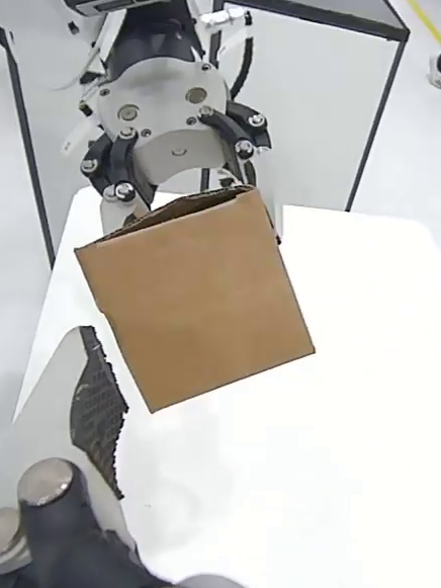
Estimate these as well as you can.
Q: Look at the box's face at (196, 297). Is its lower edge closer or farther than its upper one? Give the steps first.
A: Normal (right, down, forward): (-0.02, 0.24, -0.97)
Result: Farther
